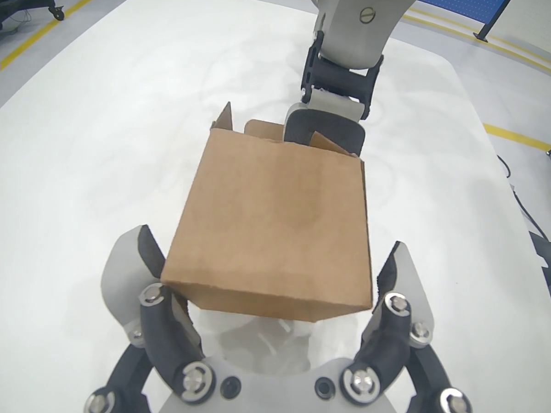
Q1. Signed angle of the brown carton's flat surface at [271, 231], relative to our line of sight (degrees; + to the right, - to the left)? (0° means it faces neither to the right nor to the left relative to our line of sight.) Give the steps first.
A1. Normal (right, down, forward): [0.09, -0.59, -0.80]
Result: 5

